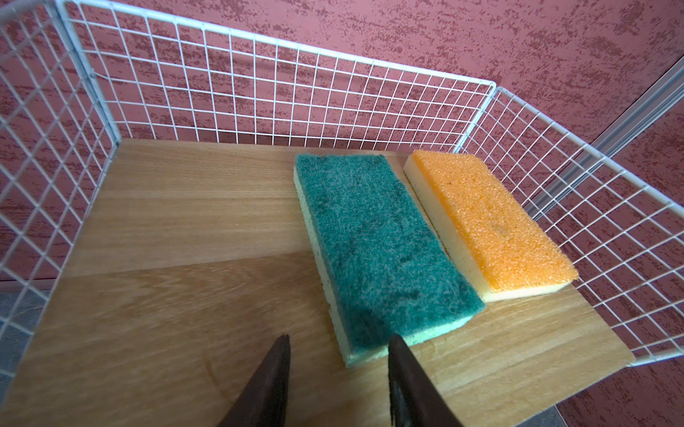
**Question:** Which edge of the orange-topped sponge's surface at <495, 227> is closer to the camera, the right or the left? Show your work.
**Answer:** Normal (right, down, forward): [0.25, -0.66, -0.70]
Result: The left edge.

